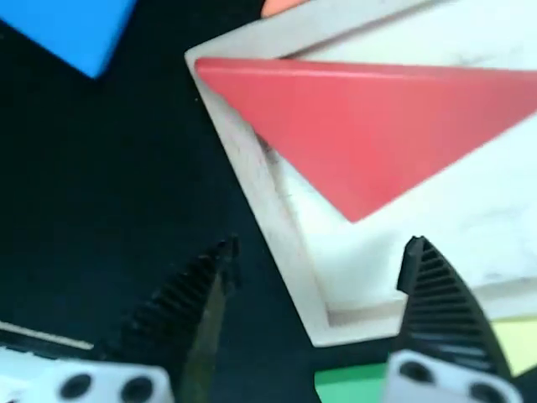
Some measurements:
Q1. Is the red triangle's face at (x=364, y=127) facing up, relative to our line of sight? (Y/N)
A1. N

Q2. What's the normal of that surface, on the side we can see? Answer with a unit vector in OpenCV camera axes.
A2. [-0.03, 0.58, -0.82]

